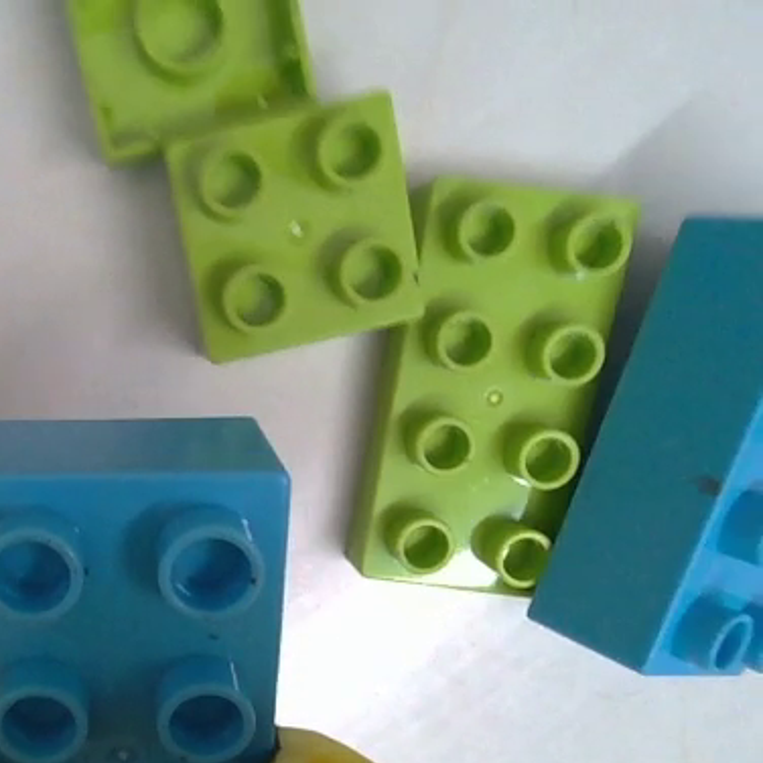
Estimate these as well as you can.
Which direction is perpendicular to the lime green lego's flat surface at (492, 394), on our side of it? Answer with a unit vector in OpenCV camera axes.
[0.26, 0.07, -0.96]
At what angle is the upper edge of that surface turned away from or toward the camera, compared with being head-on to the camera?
Toward the camera by 6 degrees
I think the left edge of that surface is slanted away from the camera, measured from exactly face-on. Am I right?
No
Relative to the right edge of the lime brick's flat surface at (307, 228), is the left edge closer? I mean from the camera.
Yes
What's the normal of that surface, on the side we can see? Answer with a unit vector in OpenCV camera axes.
[0.26, 0.02, -0.97]
